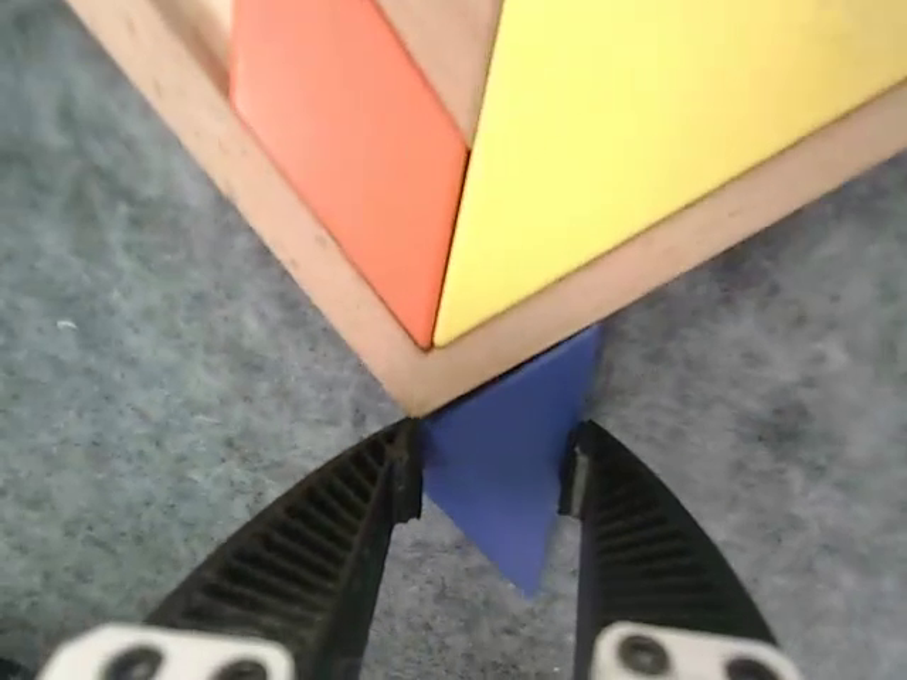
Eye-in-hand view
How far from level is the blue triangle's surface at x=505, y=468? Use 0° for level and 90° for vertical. 4°
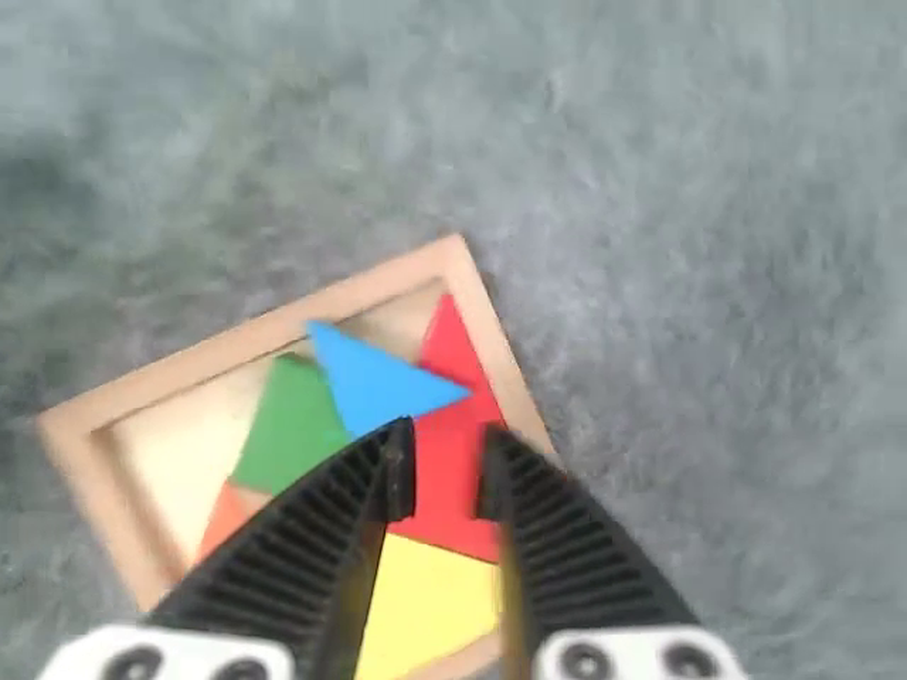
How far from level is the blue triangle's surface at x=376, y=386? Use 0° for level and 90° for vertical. 5°
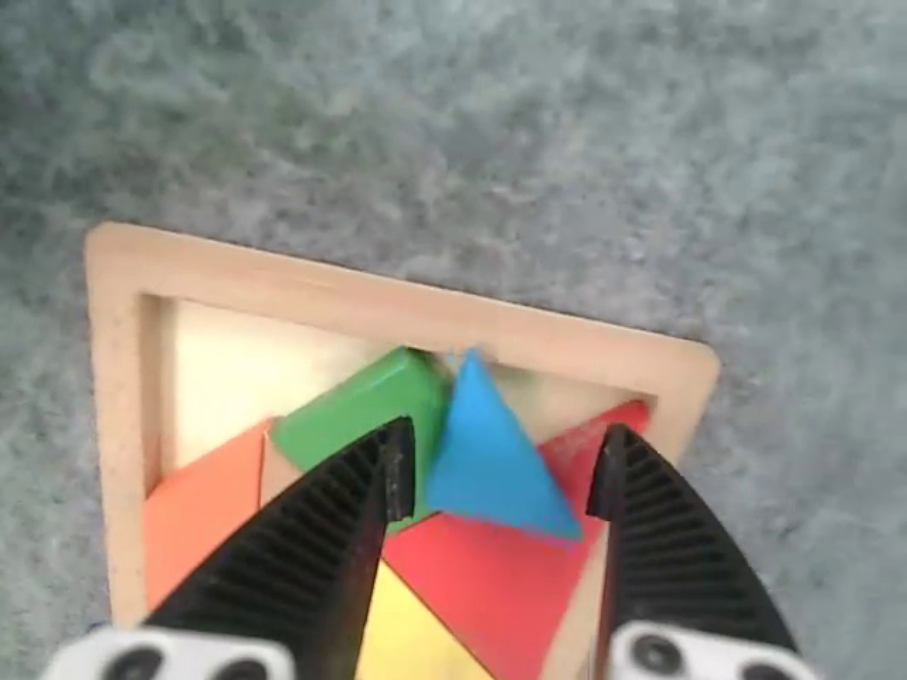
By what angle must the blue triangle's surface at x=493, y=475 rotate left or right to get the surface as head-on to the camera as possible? 0°
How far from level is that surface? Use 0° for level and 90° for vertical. 6°
